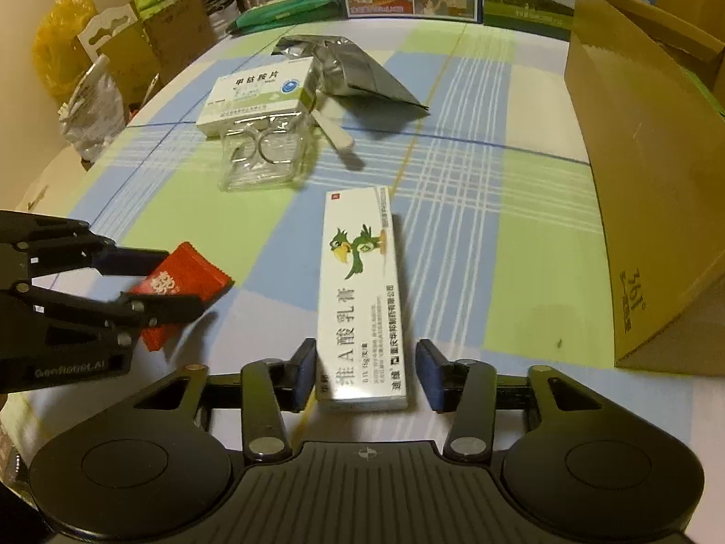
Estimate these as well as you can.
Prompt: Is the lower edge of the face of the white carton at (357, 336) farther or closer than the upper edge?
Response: closer

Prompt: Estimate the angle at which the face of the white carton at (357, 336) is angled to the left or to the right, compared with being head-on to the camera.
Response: 8 degrees left

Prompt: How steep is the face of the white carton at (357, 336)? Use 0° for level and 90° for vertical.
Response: 0 degrees

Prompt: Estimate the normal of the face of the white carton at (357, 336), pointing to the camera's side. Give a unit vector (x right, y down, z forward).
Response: [-0.12, -0.52, -0.84]

